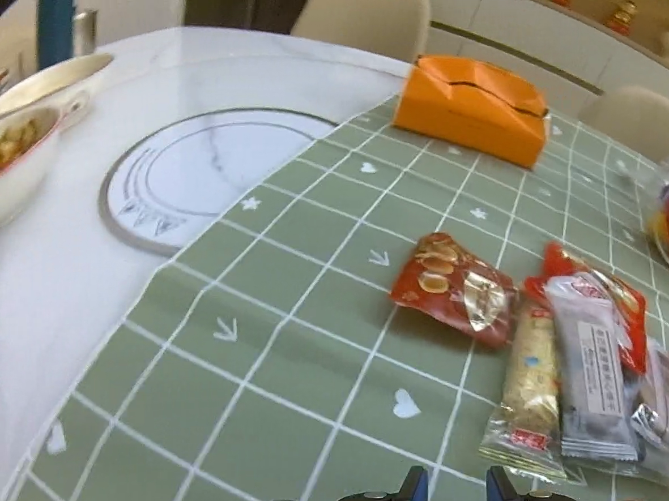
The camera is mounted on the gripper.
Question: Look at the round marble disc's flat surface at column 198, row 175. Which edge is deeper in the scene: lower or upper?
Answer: upper

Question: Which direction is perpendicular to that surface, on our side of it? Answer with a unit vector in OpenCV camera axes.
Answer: [0.10, -0.75, -0.65]

